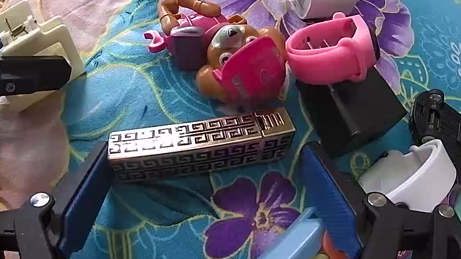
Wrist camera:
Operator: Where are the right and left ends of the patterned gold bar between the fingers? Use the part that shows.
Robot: (295,129) and (109,160)
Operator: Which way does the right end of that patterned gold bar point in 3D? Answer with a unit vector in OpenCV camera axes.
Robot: (0.97, -0.17, 0.17)
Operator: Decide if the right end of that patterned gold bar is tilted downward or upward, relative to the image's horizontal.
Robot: Up
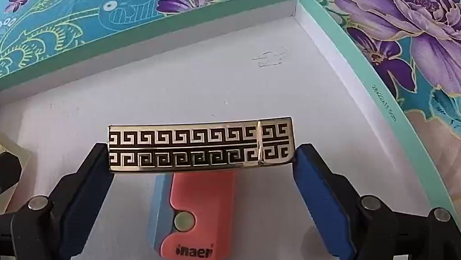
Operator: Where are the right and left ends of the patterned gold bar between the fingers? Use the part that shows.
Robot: (294,138) and (108,153)
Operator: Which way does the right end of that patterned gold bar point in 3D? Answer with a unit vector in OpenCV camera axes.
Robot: (0.99, -0.09, 0.13)
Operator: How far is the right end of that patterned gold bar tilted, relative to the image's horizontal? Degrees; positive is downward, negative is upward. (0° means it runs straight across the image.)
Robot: -4
